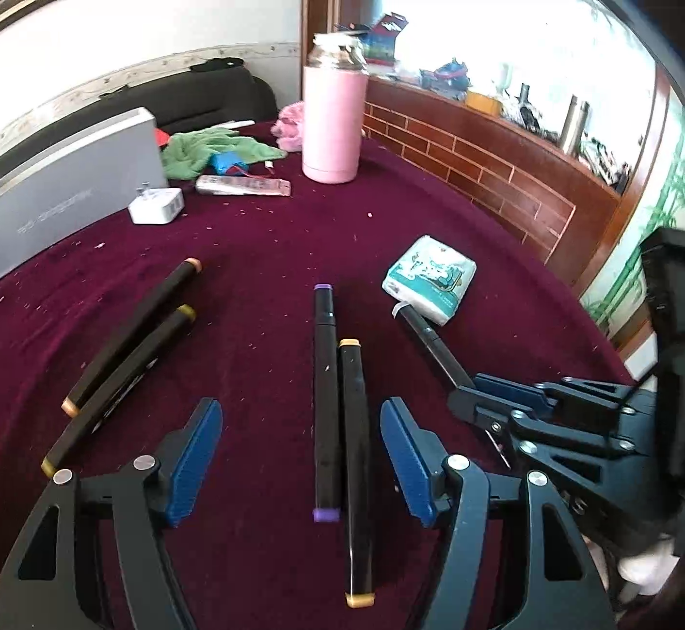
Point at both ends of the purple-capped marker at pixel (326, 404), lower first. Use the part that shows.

(328, 522) and (321, 284)

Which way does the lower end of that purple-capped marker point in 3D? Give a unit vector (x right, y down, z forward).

x=0.07, y=0.77, z=-0.63

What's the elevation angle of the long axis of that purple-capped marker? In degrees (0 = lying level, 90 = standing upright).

1°.

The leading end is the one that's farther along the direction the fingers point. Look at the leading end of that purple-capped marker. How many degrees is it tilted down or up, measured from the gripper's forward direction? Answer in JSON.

{"direction": "up", "degrees": 38}

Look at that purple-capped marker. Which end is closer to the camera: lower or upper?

The lower end.

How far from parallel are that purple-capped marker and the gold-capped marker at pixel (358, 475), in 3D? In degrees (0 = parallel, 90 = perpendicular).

4°.

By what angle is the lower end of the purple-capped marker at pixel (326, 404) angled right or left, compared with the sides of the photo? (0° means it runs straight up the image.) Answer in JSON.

{"direction": "right", "degrees": 2}

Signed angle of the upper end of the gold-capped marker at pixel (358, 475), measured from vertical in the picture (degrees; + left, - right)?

2

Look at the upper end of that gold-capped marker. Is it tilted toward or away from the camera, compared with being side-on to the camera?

Away.

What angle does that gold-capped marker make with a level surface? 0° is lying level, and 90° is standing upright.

4°.

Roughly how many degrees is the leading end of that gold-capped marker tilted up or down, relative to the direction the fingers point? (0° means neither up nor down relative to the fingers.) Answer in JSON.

{"direction": "up", "degrees": 34}

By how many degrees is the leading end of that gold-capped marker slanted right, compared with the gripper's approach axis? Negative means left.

3

